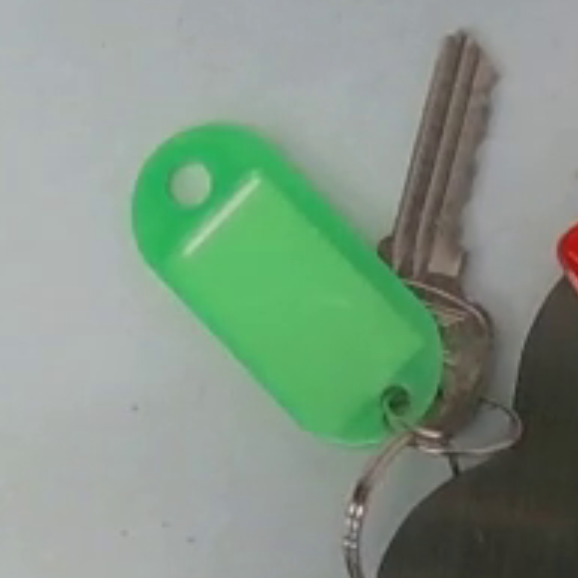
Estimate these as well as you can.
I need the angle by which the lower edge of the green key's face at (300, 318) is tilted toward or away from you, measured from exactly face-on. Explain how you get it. Normal (right, down, forward): [-0.15, -0.22, -0.96]
Result: 12 deg toward
